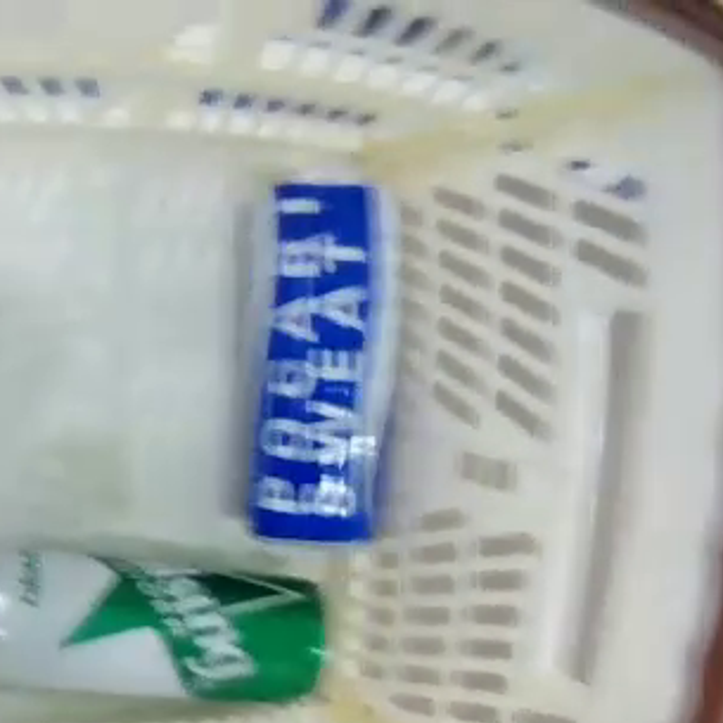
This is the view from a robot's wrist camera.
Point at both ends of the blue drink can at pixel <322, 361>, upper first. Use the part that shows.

<331, 178> and <305, 543>

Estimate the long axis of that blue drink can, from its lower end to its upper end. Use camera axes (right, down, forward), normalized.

[0.10, -1.00, -0.01]

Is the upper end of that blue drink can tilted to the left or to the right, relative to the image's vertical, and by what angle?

4 degrees right

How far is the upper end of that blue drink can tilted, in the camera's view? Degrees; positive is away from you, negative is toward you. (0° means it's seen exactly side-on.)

-1

